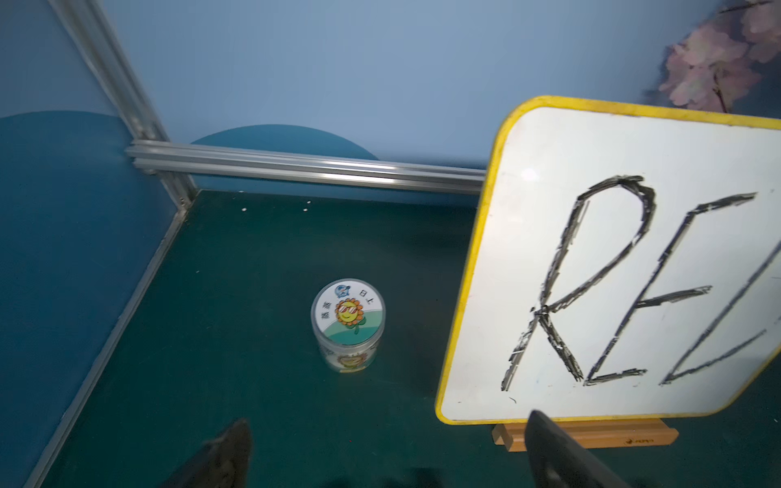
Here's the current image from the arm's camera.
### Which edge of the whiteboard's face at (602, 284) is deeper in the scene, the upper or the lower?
Lower

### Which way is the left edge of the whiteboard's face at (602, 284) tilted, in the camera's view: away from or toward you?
Toward

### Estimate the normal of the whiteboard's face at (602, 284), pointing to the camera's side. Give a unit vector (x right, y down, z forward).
[0.10, 0.39, -0.91]

